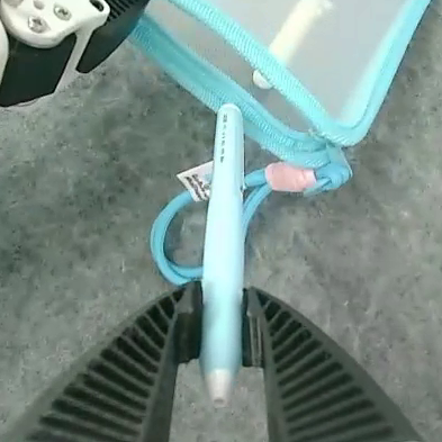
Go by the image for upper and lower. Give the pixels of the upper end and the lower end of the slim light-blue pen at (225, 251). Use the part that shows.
(232, 104) and (217, 405)
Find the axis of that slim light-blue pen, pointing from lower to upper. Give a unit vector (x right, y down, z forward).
x=0.04, y=-0.68, z=0.73
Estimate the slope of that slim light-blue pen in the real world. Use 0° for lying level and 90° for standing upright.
38°.
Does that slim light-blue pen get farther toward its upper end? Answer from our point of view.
Yes.
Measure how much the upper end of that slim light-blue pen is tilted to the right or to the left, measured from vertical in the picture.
3° right.
